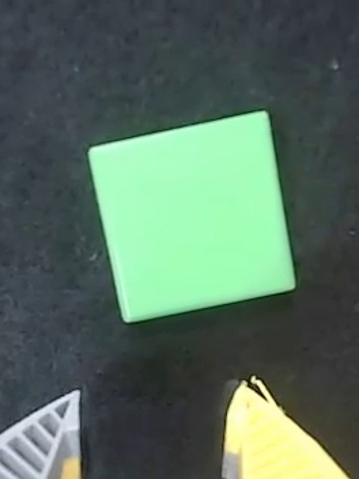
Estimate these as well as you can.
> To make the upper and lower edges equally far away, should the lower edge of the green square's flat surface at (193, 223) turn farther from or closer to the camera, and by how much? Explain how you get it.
Normal (right, down, forward): x=0.08, y=0.03, z=-1.00
Result: turn it closer to the camera by 1 degree
